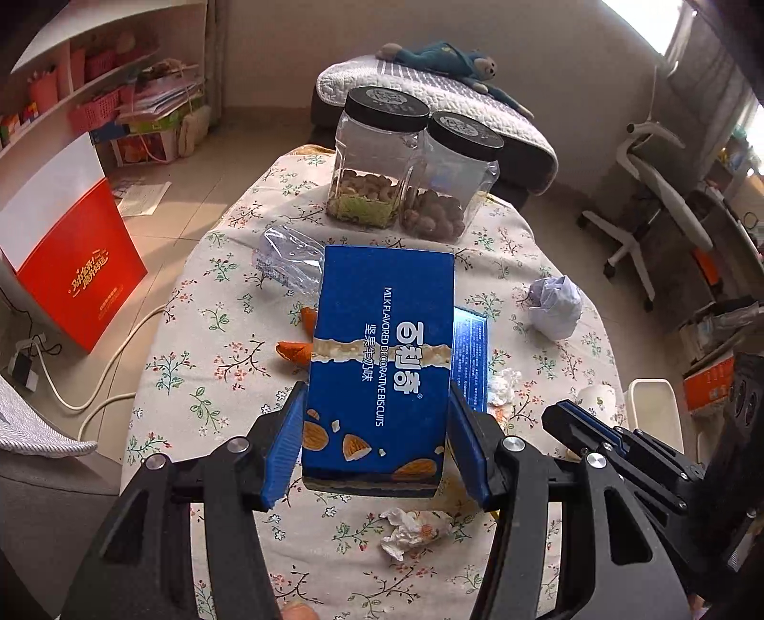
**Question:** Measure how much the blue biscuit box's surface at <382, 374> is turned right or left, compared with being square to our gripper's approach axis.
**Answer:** 1 degree left.

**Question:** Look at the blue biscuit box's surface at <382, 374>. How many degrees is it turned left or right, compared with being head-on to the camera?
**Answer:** 1 degree right.

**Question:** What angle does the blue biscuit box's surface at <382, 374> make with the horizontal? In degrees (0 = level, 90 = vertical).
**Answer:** 24 degrees.

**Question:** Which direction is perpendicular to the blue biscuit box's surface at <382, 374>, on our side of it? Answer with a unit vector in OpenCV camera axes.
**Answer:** x=0.02, y=-0.22, z=-0.97

